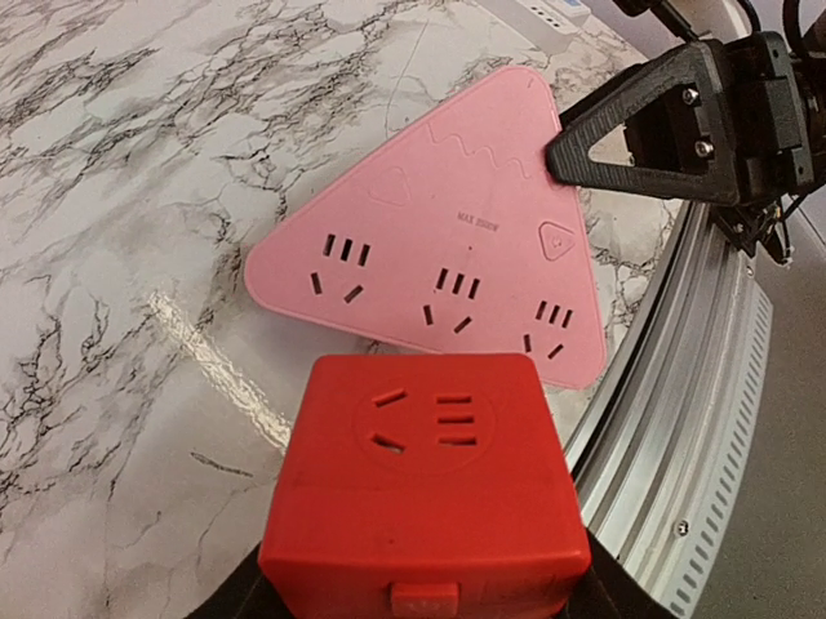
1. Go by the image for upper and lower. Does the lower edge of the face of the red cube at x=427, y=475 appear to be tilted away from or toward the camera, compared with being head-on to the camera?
toward
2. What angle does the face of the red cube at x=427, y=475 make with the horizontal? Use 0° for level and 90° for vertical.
39 deg
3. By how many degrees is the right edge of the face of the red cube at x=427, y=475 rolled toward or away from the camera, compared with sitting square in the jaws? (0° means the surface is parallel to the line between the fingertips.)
away by 1 deg
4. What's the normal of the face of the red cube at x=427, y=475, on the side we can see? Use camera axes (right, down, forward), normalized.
x=-0.01, y=-0.86, z=-0.50
